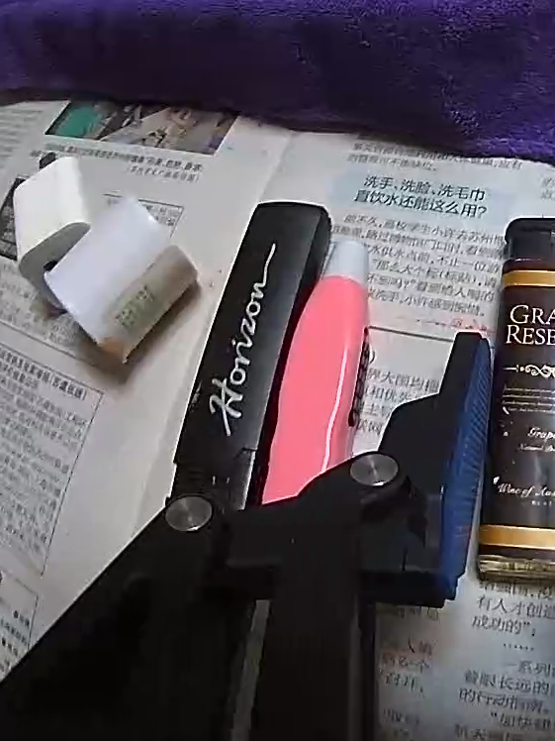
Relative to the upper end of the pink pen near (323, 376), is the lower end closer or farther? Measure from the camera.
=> closer
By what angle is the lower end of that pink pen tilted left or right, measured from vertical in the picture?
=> 14° left
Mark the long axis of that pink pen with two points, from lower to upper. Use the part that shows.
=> (292, 511) and (360, 242)
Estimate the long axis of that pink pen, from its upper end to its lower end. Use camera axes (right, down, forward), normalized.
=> x=-0.29, y=0.90, z=-0.31
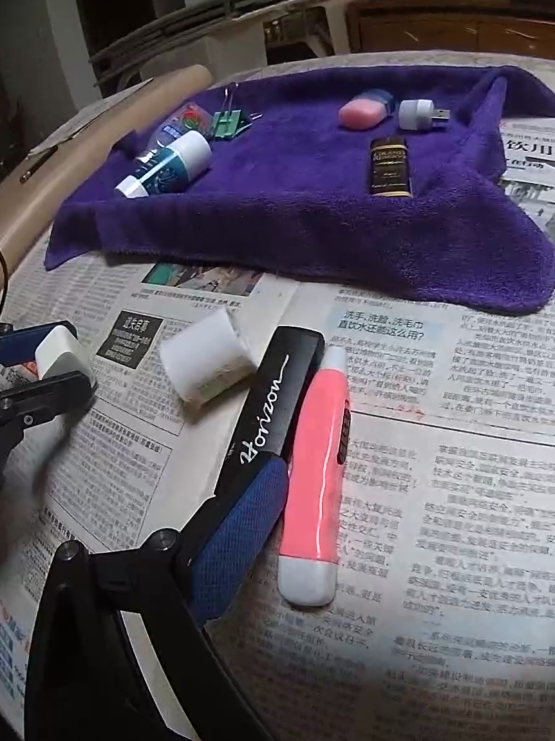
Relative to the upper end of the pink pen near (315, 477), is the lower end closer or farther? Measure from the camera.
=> closer
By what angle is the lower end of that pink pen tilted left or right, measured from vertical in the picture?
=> 7° left
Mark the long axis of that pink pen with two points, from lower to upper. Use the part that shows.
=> (305, 608) and (335, 346)
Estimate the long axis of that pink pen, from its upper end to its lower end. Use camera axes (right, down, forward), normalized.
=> x=-0.23, y=0.87, z=-0.44
